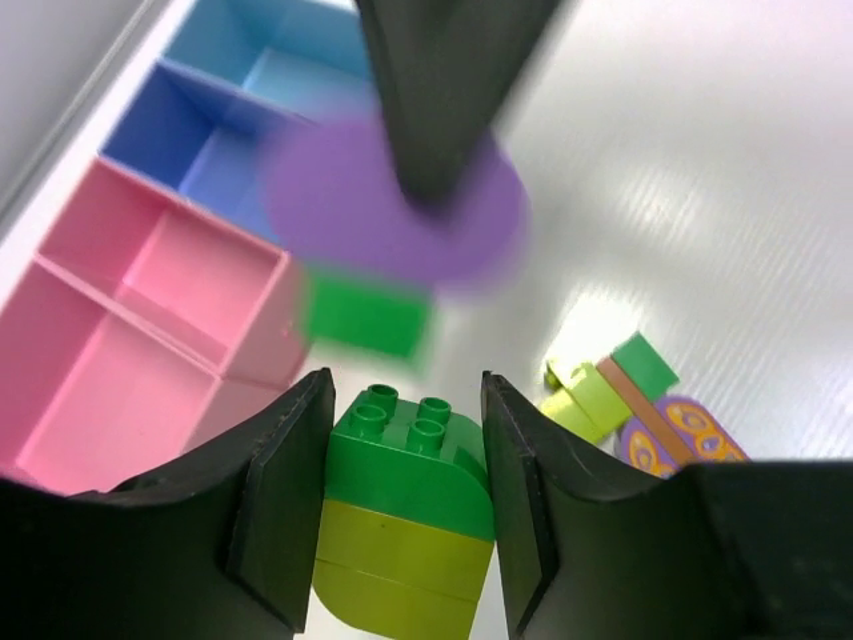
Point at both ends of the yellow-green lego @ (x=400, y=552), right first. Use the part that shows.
(x=487, y=576) and (x=316, y=528)
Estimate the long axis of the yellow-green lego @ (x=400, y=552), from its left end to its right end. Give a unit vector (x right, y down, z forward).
[0.96, 0.27, -0.01]
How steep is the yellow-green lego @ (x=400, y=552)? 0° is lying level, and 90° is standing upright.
16°
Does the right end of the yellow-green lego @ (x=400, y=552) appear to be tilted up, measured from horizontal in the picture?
No
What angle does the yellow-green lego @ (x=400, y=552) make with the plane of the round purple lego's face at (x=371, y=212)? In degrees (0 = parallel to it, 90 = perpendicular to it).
4°
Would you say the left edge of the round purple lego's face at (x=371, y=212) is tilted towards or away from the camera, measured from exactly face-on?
Away
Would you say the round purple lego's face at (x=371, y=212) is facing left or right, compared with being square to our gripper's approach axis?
Left
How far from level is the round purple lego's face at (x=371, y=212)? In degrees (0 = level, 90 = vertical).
21°
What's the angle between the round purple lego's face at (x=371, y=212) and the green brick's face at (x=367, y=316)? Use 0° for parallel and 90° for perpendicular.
3°
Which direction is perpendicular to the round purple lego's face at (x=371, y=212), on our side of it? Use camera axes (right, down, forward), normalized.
[-0.11, 0.10, -0.99]
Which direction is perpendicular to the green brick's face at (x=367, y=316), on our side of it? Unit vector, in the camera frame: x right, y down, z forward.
[-0.10, 0.15, -0.98]
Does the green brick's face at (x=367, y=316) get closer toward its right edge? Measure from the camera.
Yes
